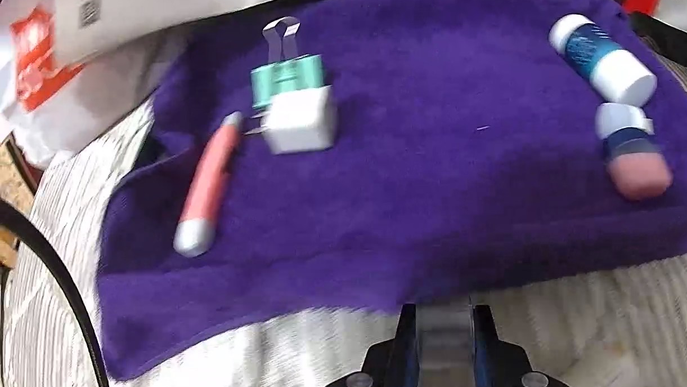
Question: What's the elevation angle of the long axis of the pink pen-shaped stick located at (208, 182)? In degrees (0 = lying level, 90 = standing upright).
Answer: 1°

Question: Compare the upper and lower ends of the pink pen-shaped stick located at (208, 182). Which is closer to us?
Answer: lower

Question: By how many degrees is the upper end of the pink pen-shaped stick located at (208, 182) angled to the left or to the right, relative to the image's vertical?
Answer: 17° right

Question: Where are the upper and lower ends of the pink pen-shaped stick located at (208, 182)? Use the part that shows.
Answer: (234, 110) and (189, 257)

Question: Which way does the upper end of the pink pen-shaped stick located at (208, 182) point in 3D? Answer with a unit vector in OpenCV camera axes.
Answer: [0.06, -0.84, 0.55]

